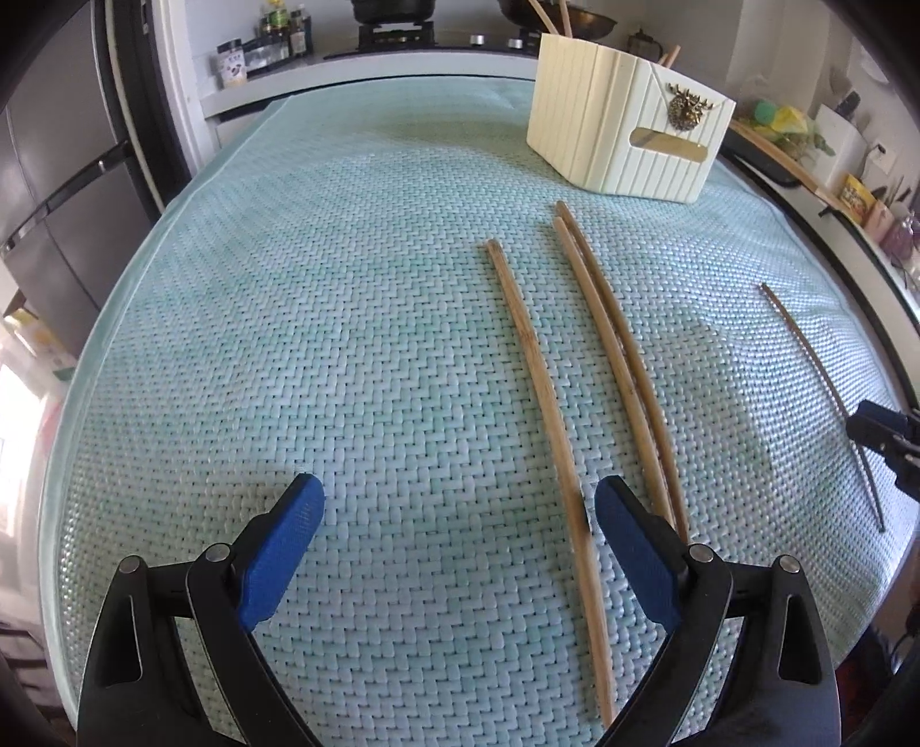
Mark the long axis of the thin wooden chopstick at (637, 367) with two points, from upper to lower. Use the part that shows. (558, 201) and (686, 544)
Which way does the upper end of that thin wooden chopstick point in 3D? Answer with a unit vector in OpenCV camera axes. [-0.08, -0.84, 0.54]
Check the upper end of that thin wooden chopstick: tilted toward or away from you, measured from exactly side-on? away from me
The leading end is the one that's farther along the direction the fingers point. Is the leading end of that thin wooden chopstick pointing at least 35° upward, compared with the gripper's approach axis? yep
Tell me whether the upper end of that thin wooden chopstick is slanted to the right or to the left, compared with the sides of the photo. to the left
